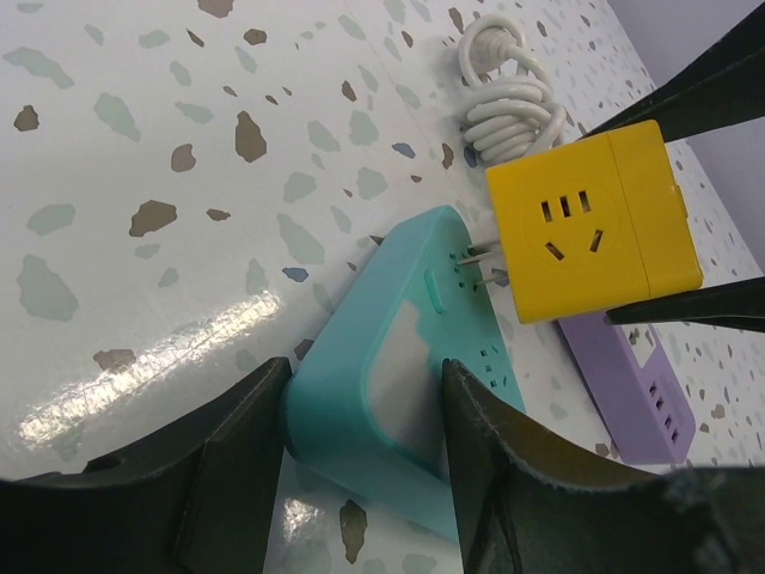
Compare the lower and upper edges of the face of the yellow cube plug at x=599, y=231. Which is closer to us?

lower

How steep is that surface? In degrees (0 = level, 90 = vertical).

59°

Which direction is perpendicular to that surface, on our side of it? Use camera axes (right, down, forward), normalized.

(-0.37, -0.07, -0.93)

